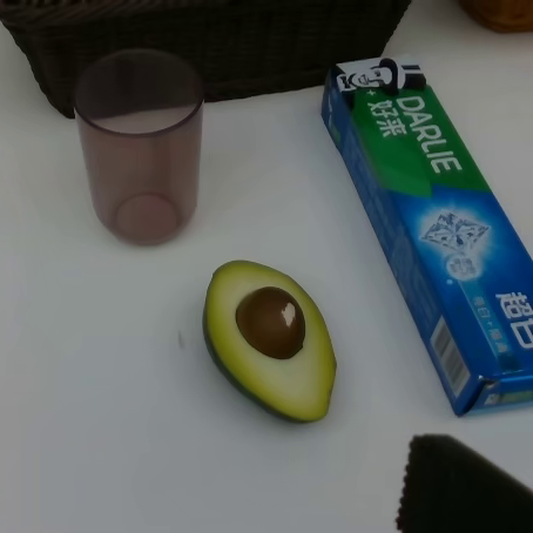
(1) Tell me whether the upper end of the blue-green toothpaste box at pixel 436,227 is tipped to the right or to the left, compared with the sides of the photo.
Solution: To the left.
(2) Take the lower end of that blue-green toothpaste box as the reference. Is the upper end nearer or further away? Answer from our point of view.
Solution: Further away.
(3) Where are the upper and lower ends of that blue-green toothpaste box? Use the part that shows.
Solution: 360,53 and 516,407
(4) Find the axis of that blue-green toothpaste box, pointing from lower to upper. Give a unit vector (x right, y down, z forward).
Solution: (-0.21, -0.81, 0.54)
